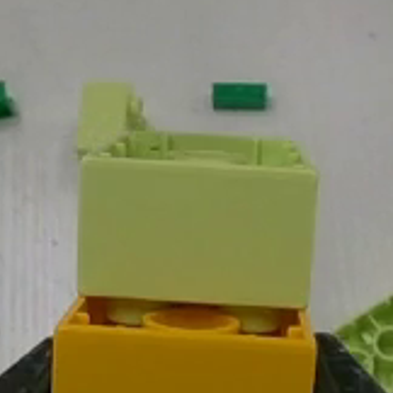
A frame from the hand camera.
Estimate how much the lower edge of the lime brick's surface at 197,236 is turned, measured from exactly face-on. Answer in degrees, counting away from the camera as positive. 8
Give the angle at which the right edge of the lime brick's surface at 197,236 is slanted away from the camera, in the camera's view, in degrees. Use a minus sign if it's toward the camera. -2
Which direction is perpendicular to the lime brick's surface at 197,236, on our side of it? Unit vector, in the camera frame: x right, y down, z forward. x=-0.04, y=0.09, z=-0.99
